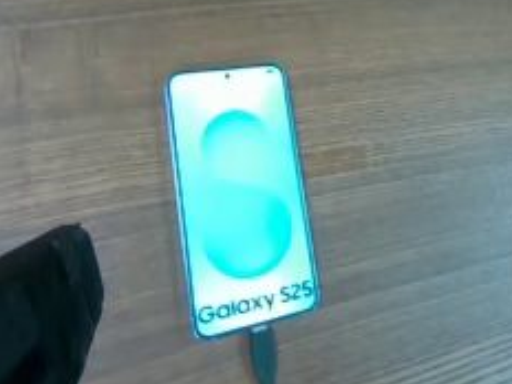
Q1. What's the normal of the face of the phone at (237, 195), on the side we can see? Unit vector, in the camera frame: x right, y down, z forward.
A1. (0.23, -0.08, -0.97)

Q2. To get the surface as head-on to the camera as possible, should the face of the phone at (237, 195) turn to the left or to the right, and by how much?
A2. Turn it left by 12°.

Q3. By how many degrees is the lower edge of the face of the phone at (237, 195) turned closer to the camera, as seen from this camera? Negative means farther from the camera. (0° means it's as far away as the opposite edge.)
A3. 5

